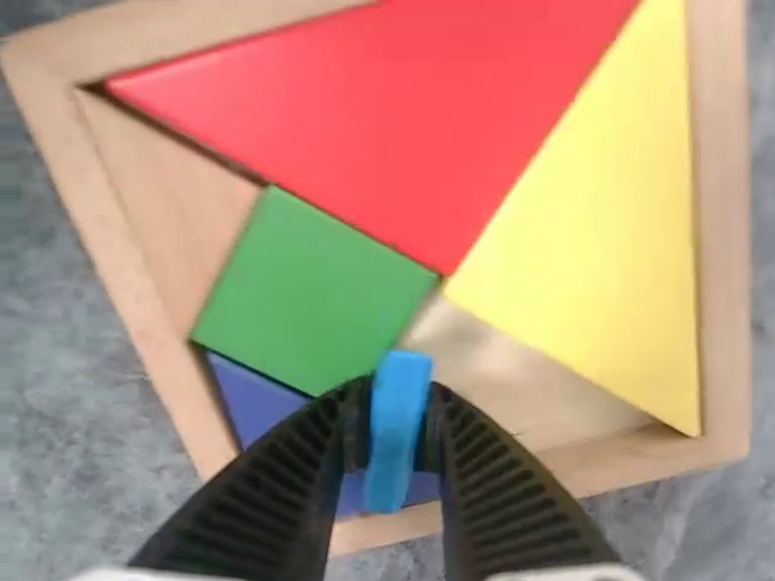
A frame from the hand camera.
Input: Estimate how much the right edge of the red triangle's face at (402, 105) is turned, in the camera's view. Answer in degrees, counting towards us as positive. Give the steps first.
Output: Normal (right, down, forward): [0.06, 0.32, -0.95]
Result: -5
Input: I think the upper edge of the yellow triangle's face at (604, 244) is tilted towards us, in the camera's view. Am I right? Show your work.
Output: Normal (right, down, forward): [0.07, 0.32, -0.94]
Result: Yep.
